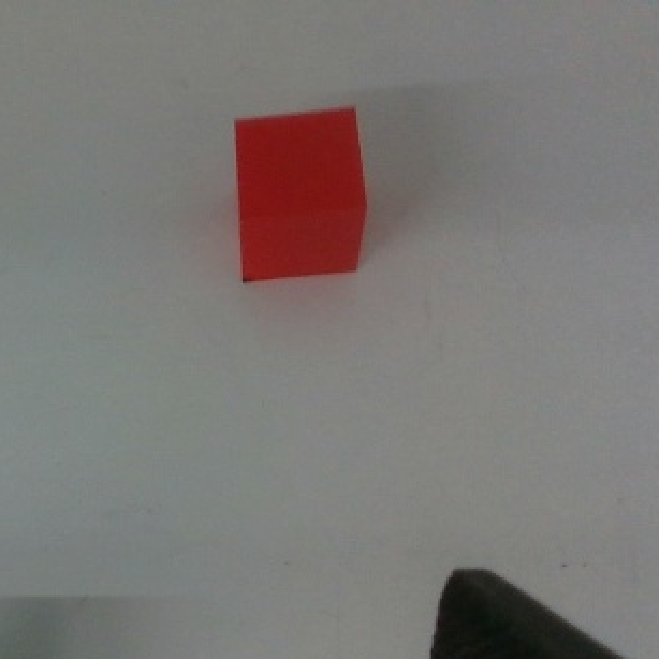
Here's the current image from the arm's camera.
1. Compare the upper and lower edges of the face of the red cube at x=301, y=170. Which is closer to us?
lower
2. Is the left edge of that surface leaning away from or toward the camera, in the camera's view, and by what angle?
2° toward
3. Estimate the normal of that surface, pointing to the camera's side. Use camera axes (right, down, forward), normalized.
(0.07, -0.40, -0.91)
